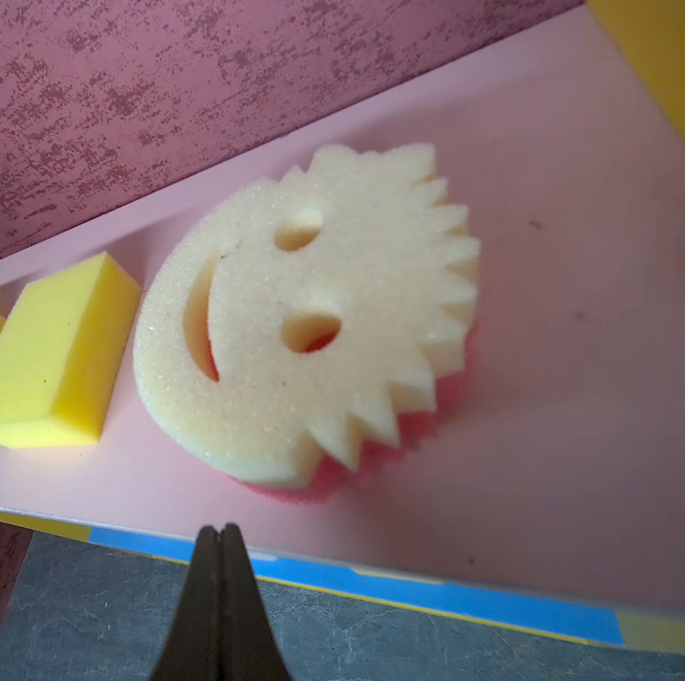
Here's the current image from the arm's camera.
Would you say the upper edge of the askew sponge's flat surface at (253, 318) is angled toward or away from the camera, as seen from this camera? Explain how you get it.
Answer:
Normal (right, down, forward): (-0.22, -0.50, -0.84)
Result: Away.
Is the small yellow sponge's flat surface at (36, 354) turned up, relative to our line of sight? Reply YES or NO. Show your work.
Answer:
Normal (right, down, forward): (-0.25, -0.50, -0.83)
Result: YES
